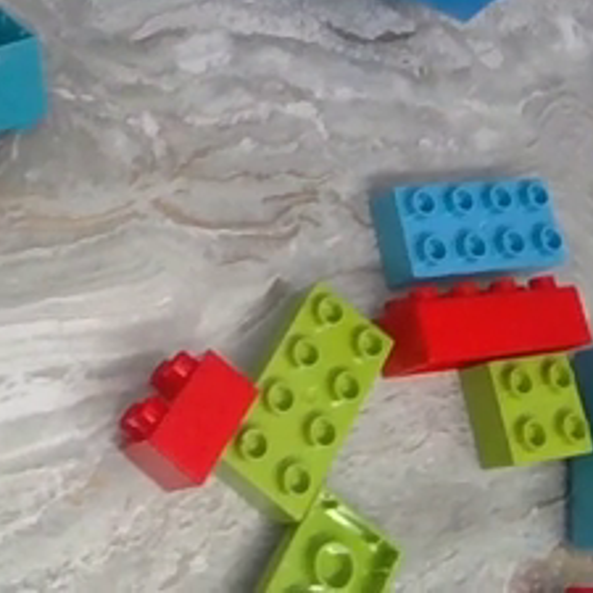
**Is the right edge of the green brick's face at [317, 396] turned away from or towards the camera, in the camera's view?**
Away.

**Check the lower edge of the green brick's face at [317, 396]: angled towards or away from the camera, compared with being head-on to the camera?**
Towards.

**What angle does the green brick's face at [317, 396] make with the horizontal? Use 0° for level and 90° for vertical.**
1 degree.

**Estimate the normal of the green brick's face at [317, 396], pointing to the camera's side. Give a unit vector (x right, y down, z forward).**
[0.41, -0.21, -0.89]

